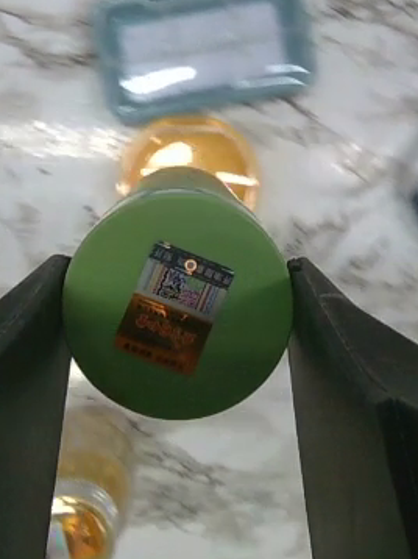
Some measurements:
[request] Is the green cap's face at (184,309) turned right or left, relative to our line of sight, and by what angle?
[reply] 2 deg right
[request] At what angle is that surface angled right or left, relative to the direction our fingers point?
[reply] 6 deg right
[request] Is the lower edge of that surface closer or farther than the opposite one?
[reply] farther
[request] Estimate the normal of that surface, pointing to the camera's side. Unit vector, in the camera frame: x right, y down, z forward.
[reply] [0.07, 0.23, -0.97]
